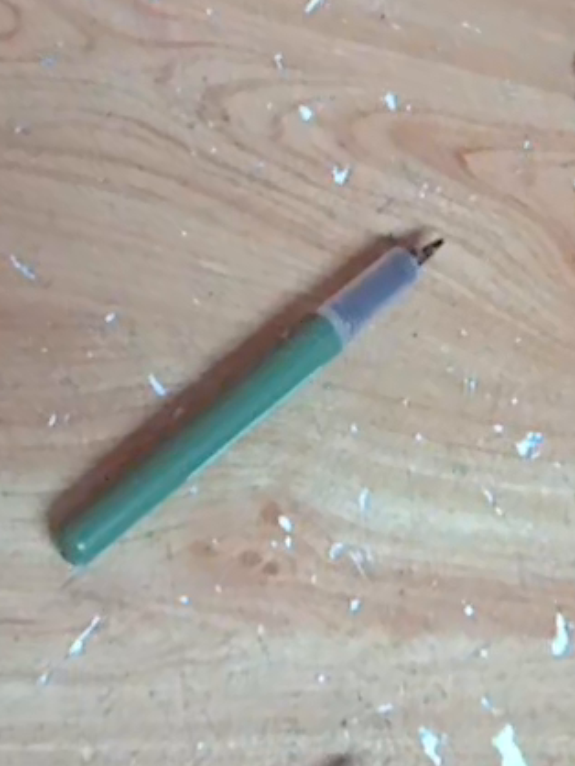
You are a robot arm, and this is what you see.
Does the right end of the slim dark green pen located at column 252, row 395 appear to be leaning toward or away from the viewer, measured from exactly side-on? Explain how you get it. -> Ends: right column 434, row 237; left column 63, row 558
Axis, left to right (right, down, forward): x=0.70, y=-0.57, z=0.44
Result: away
